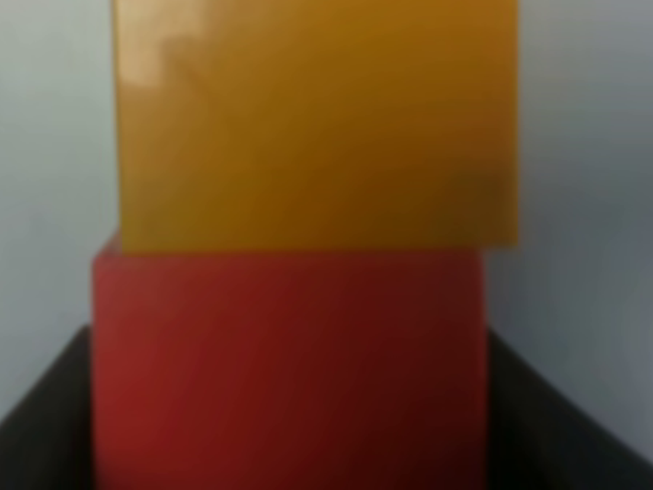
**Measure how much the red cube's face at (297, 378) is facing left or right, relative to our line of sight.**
5 degrees right.

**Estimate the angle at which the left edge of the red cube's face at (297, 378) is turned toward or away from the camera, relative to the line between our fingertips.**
1 degree away from the camera.

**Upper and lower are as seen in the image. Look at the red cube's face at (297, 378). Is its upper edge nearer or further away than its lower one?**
Nearer.

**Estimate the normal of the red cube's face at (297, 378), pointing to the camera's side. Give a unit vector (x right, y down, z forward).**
(0.12, 0.24, -0.96)

